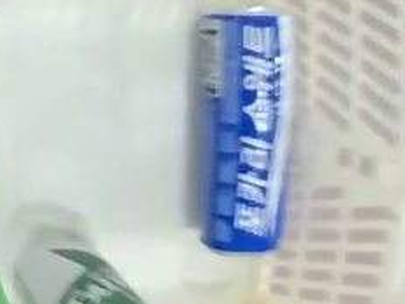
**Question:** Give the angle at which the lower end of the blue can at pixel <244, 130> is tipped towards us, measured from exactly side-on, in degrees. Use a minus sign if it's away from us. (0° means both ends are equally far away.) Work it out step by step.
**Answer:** Ends: lower <240, 252>; upper <238, 7>
Axis, upper to lower (right, down, forward): x=0.01, y=0.99, z=0.16
Result: -8

